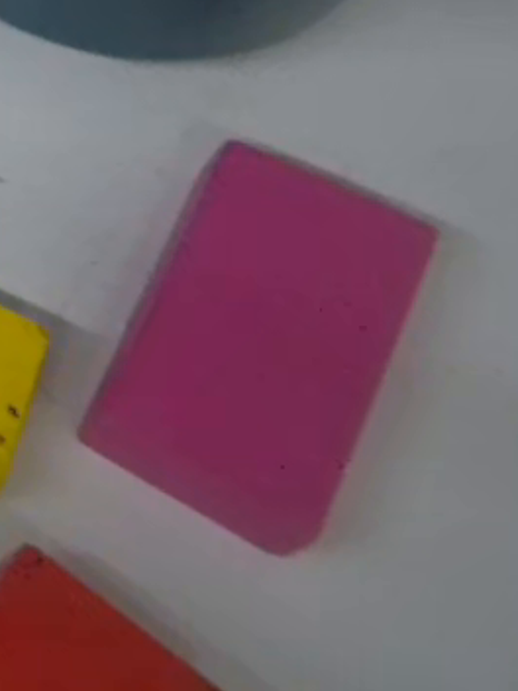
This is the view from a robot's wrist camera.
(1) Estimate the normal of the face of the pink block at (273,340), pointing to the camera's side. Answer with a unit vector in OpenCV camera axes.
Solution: (0.33, -0.31, -0.89)
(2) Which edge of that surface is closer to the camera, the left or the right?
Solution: left
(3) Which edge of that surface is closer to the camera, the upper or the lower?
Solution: lower
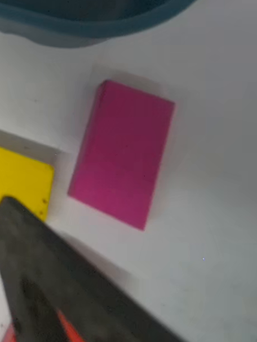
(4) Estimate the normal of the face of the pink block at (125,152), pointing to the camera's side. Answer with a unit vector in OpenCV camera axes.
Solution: (0.28, 0.02, -0.96)
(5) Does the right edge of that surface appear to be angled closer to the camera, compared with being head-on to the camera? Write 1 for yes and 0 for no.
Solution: 0
